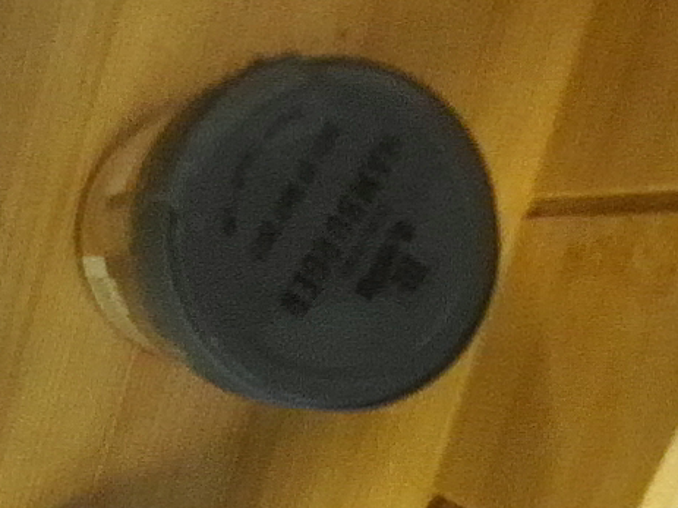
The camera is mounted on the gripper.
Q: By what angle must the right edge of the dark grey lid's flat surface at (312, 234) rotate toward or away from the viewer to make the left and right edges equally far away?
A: turn it toward the viewer by 13°
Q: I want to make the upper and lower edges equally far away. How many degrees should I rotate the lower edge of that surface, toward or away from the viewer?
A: turn it toward the viewer by 3°
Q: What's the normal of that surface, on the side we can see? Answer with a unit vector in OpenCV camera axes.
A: (0.24, 0.07, -0.97)
